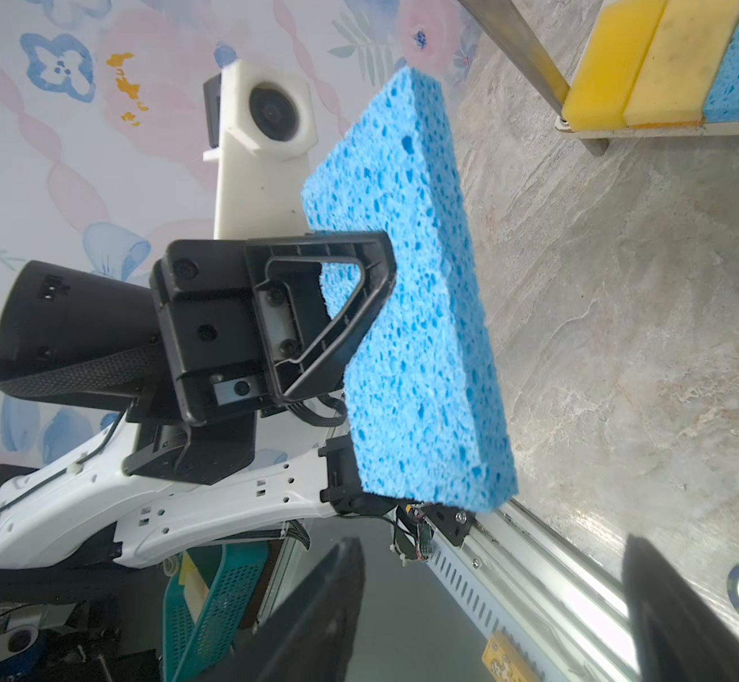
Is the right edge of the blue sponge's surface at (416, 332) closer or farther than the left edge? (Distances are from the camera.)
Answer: closer
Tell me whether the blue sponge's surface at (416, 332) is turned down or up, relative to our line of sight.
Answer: down
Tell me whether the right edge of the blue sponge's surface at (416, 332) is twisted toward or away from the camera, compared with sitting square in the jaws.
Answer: toward
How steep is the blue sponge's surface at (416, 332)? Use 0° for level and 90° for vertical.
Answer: 21°
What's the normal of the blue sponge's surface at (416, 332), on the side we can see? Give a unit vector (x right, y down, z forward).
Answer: (-0.87, 0.12, -0.48)
